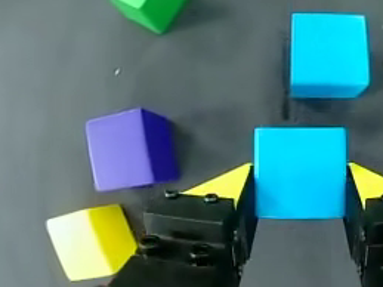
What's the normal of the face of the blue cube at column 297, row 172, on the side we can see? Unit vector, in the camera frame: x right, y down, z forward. [-0.33, -0.12, -0.94]
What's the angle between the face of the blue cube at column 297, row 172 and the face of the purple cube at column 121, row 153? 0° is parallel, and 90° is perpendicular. 3°
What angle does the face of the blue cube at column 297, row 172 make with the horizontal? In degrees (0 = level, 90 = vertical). 4°
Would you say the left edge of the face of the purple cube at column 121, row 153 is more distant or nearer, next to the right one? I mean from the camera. more distant
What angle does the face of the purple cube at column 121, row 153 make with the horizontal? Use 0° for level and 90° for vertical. 1°
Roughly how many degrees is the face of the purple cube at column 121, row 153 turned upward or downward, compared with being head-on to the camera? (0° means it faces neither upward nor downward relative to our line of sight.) upward by 3°
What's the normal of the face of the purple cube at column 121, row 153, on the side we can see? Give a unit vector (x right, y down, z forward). [-0.31, -0.07, -0.95]
